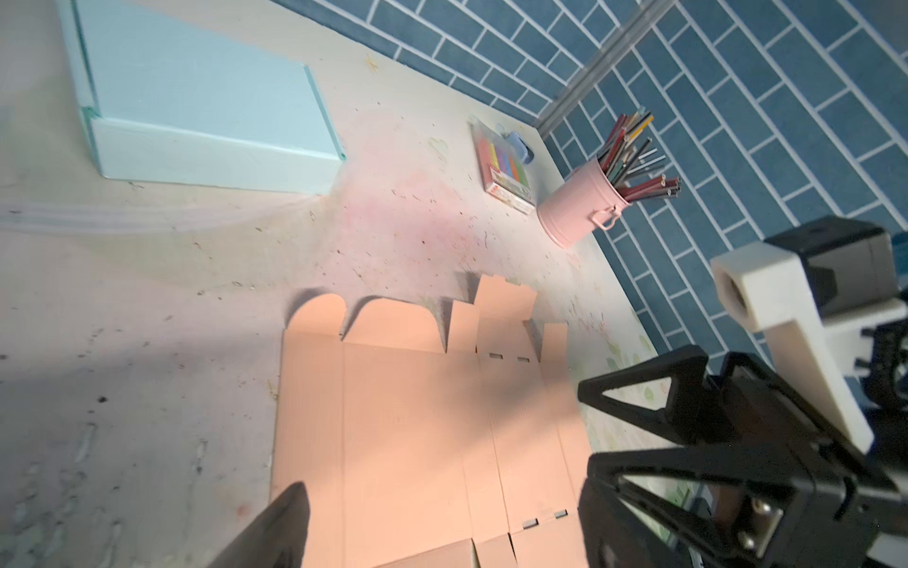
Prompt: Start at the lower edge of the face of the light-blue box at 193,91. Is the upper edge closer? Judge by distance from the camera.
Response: nope

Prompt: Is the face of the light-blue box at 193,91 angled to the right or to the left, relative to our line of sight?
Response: to the right

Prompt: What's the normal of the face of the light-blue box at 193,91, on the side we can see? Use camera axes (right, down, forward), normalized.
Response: x=0.60, y=-0.47, z=-0.64

